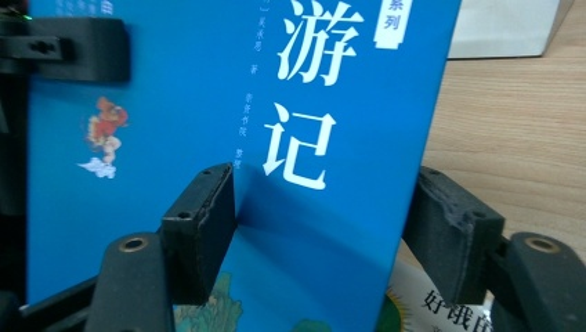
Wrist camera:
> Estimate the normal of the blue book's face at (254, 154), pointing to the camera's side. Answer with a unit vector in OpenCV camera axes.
(-0.36, 0.09, -0.93)
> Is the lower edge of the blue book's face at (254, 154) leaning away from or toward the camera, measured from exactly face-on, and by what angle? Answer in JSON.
{"direction": "away", "degrees": 4}
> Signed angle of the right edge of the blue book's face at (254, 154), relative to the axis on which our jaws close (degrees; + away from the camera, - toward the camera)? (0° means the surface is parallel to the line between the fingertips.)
-22
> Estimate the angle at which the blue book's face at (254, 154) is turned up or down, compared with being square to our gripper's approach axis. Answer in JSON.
{"direction": "up", "degrees": 12}
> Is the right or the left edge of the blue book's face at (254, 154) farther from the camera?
The left edge.
